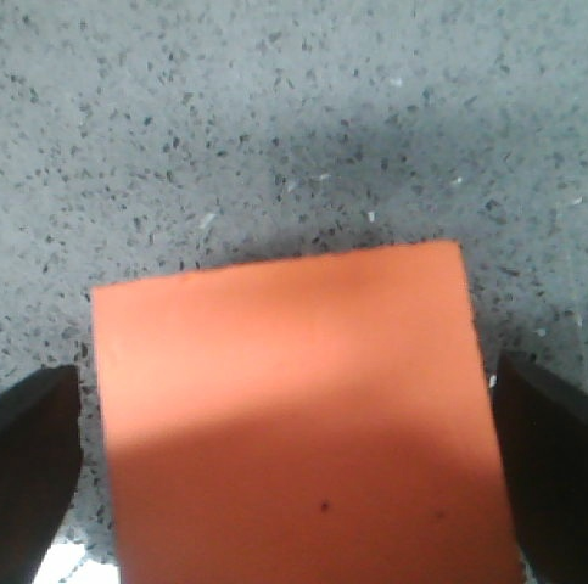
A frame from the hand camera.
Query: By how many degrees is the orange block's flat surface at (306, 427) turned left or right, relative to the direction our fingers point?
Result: left by 1 degree
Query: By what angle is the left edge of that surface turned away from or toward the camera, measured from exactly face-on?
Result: toward by 3 degrees
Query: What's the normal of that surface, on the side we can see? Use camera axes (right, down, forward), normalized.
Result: (0.03, -0.15, -0.99)
